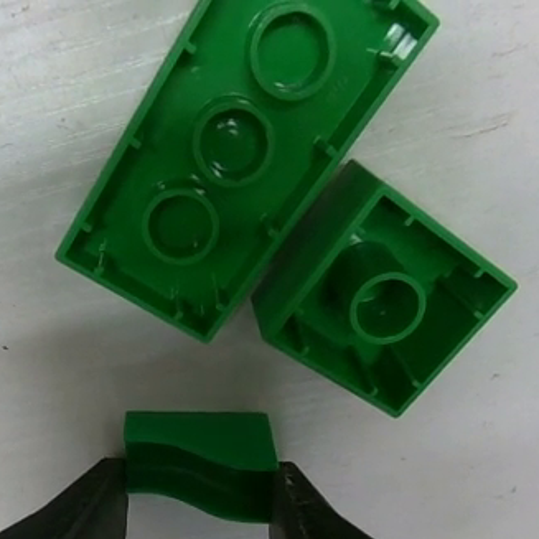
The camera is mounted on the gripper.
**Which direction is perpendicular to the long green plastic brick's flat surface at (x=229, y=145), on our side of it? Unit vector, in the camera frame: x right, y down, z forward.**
x=0.17, y=0.36, z=-0.92

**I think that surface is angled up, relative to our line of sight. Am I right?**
no

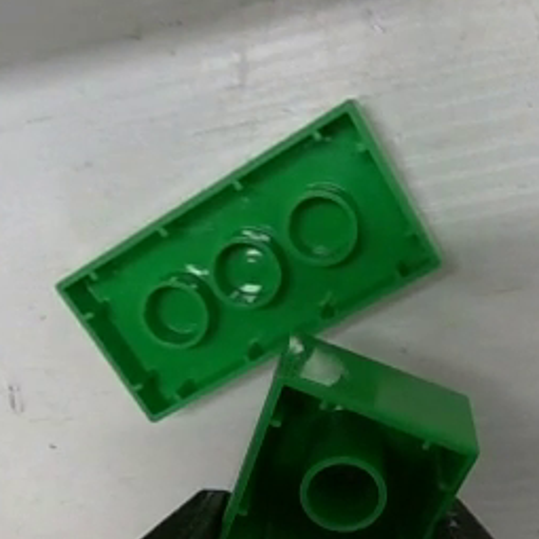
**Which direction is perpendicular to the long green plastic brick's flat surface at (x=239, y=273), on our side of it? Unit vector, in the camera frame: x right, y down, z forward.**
x=-0.18, y=0.28, z=-0.94

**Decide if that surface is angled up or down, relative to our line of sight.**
down

